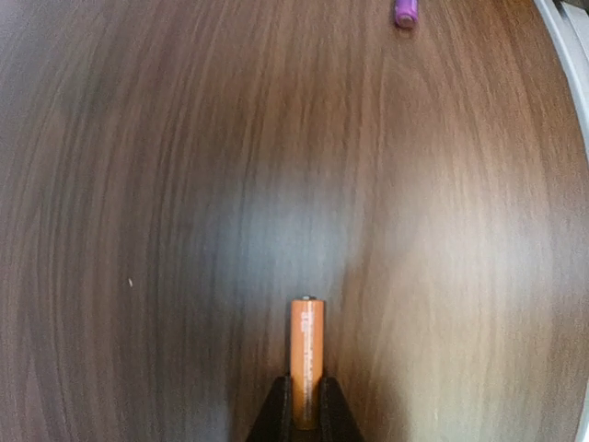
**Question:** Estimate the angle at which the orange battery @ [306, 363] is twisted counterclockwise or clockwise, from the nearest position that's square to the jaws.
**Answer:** 0°

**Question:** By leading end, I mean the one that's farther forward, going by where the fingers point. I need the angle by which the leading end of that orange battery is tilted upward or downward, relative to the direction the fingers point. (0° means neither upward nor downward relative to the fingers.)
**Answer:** upward by 51°

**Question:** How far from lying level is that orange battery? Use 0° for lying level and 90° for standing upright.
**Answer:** 6°

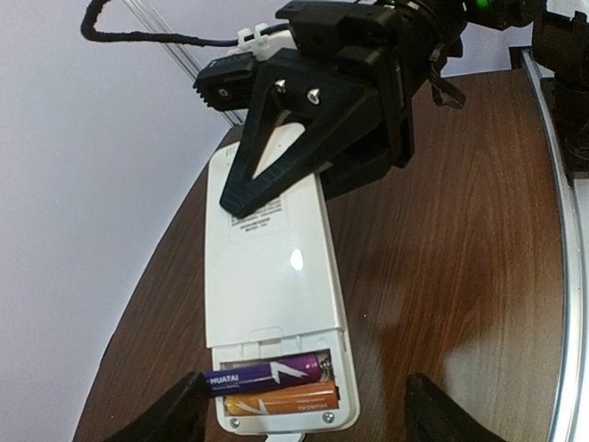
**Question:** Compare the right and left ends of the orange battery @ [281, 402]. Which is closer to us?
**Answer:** the right end

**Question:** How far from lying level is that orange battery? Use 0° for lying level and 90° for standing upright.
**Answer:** 7°

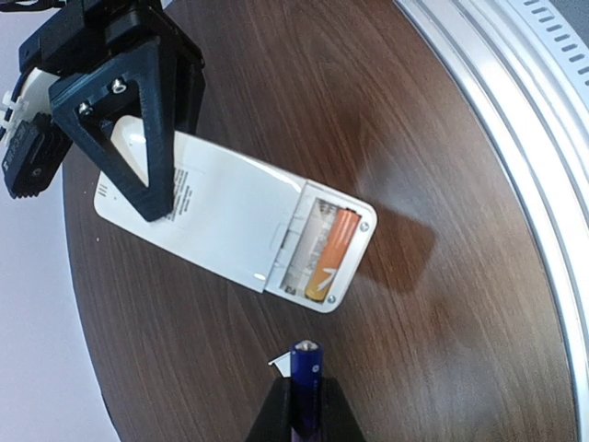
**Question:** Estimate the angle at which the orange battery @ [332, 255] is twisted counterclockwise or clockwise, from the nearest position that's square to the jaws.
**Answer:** clockwise by 23°

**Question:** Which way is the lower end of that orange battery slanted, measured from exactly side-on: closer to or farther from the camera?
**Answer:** farther from the camera

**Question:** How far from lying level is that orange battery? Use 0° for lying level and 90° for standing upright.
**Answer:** 1°

